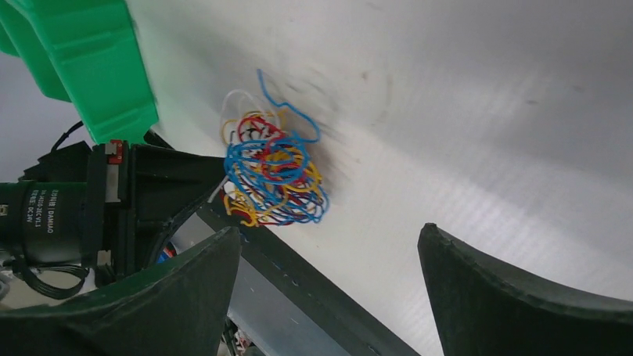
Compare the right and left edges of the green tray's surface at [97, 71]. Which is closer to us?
The left edge.
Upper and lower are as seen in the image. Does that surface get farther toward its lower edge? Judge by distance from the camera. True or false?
True.
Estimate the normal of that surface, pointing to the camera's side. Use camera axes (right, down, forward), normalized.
x=0.83, y=0.46, z=-0.31
